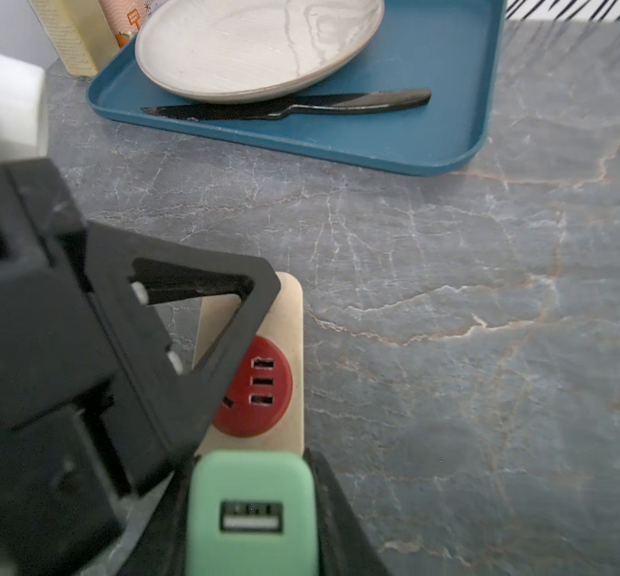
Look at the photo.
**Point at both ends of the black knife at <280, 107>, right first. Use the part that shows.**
<430, 99> and <142, 115>

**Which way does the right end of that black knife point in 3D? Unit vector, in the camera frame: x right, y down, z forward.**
x=1.00, y=0.05, z=-0.02

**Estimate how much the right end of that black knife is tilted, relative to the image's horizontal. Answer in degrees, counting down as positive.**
-3

